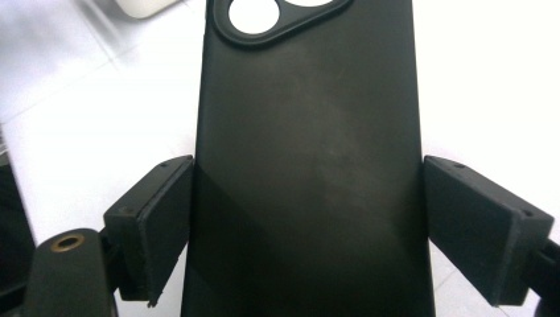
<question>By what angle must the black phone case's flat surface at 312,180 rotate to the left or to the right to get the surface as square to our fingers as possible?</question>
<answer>turn it right by 1°</answer>
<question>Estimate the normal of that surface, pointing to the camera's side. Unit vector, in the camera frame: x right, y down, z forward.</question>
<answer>x=-0.01, y=-0.15, z=-0.99</answer>
